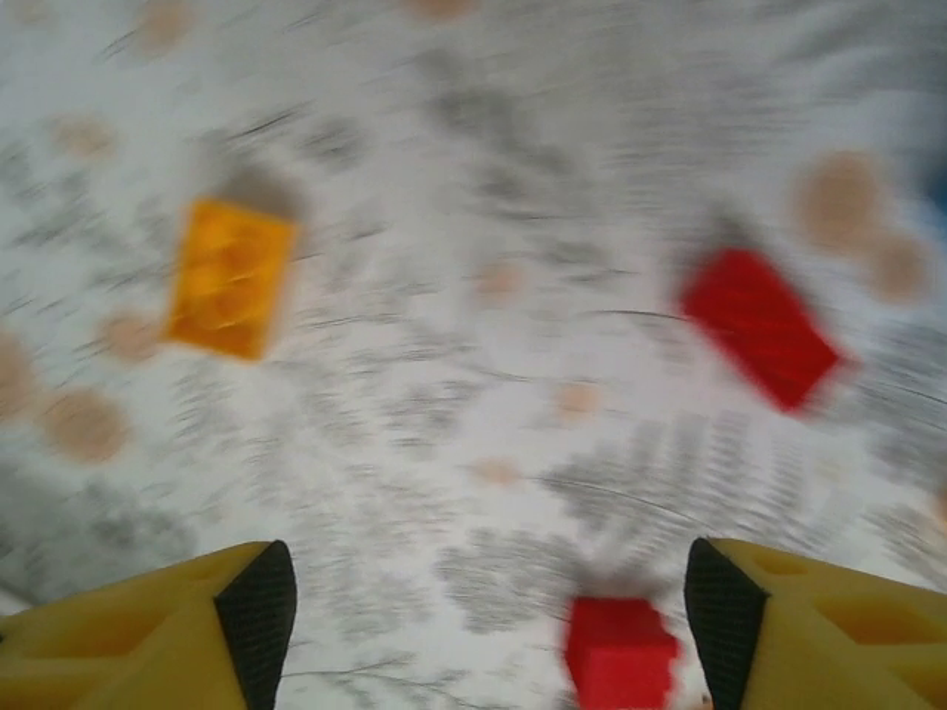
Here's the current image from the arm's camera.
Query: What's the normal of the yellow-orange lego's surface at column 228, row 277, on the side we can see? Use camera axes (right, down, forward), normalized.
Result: (0.15, 0.21, -0.97)
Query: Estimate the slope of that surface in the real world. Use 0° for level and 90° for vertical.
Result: 2°
